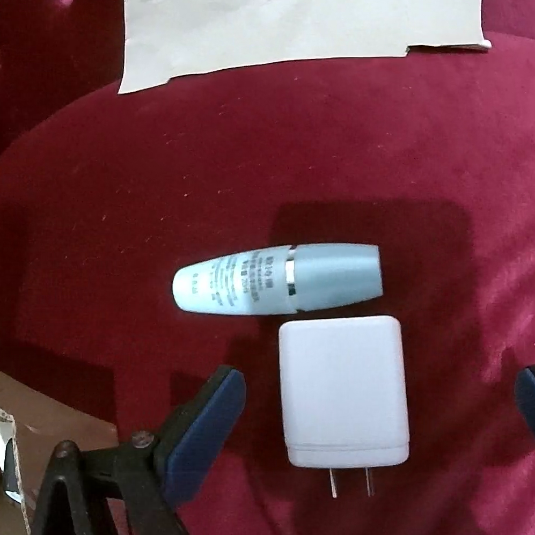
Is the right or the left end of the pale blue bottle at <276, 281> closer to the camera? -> right
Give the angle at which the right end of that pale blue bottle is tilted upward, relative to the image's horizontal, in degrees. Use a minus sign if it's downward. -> 6
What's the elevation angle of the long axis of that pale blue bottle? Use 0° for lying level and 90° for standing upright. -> 3 deg
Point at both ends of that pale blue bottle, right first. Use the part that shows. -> <381, 271> and <172, 291>
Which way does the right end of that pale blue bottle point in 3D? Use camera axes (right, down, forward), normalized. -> x=0.93, y=-0.10, z=-0.35
